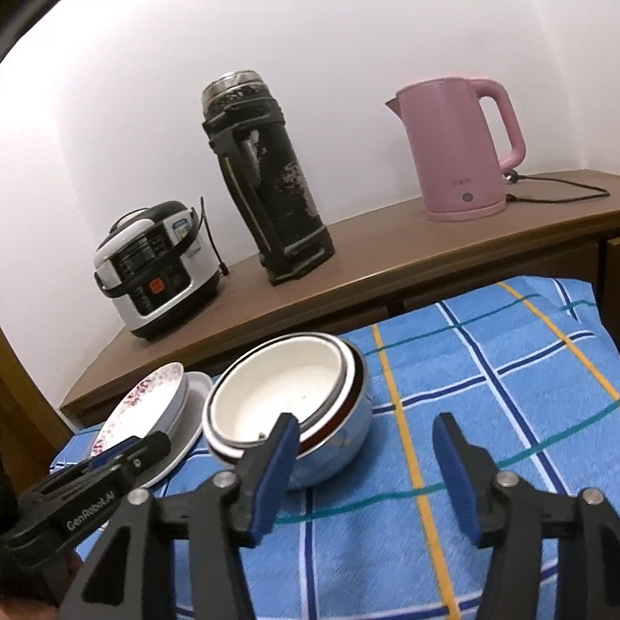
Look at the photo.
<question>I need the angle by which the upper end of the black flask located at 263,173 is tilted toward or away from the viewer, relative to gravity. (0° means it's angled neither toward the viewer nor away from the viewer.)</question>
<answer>1 degree away from the viewer</answer>
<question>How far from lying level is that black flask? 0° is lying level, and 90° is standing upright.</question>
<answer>89 degrees</answer>
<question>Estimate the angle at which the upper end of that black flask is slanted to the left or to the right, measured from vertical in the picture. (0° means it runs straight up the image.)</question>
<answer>21 degrees to the left</answer>
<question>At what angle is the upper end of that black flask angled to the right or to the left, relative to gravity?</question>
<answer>0 degrees</answer>
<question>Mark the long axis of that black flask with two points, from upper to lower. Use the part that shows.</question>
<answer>226,74 and 305,275</answer>
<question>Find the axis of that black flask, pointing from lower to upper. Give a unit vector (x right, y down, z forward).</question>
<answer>[-0.38, -0.84, -0.39]</answer>
